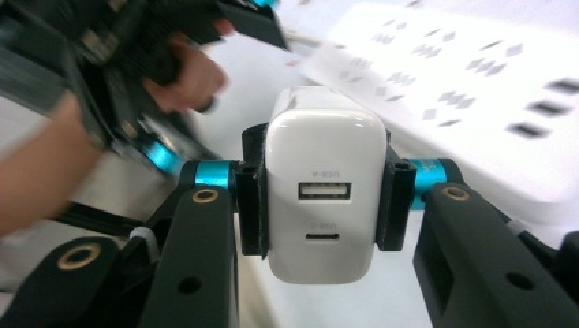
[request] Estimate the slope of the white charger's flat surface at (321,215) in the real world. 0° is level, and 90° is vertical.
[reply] 57°
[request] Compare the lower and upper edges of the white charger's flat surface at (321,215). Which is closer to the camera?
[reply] upper
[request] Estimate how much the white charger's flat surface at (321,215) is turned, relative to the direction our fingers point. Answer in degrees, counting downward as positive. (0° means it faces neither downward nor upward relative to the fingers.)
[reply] 2
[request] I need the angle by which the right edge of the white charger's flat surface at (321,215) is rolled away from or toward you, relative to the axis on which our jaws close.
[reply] toward by 3°
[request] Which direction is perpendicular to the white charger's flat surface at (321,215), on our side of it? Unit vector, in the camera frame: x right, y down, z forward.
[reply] (-0.05, 0.34, -0.94)
